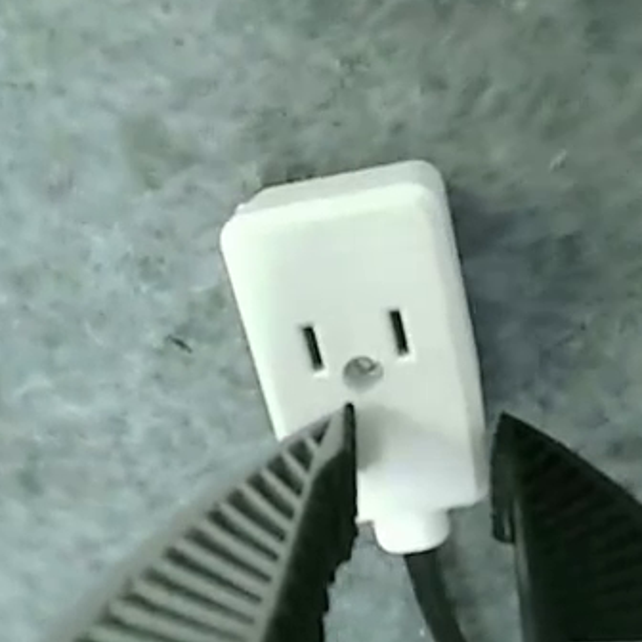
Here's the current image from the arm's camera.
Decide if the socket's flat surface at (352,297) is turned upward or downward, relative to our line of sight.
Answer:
downward
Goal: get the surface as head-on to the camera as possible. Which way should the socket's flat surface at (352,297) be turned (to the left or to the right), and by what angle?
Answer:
turn it to the right by 8°
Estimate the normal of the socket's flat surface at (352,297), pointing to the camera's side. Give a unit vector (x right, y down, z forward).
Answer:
(-0.16, 0.42, -0.89)
